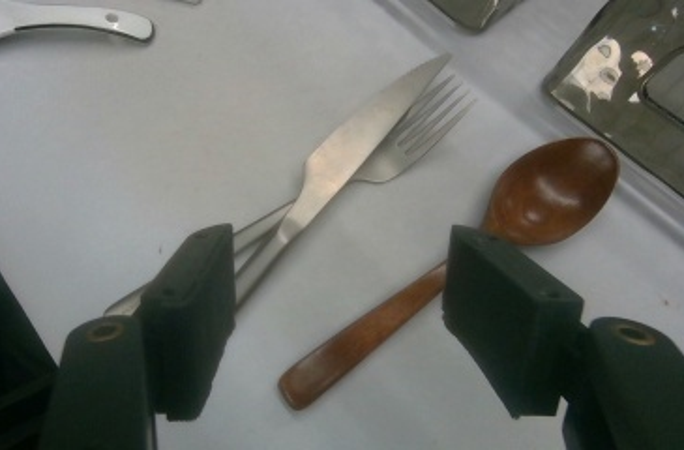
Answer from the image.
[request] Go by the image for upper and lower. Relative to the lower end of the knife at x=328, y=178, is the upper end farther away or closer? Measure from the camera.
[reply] farther away
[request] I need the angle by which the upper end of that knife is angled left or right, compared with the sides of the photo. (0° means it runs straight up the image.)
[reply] 39° right
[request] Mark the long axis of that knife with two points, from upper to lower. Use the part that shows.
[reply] x=436, y=46 and x=229, y=299
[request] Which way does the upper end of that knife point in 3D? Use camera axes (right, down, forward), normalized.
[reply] (0.60, -0.76, 0.25)
